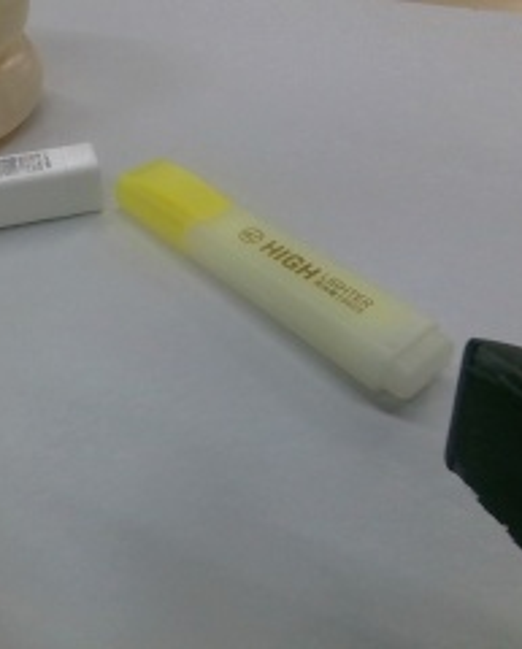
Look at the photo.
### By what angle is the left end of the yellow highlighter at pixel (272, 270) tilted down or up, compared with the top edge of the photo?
35 deg up.

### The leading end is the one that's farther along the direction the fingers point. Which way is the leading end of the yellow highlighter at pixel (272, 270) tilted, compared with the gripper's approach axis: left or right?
Left.

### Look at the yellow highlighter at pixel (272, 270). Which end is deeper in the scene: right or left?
Left.

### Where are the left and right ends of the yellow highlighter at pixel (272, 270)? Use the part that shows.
(126, 168) and (431, 381)

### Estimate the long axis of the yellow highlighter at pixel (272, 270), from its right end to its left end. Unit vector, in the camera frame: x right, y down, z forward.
x=-0.69, y=-0.56, z=0.46

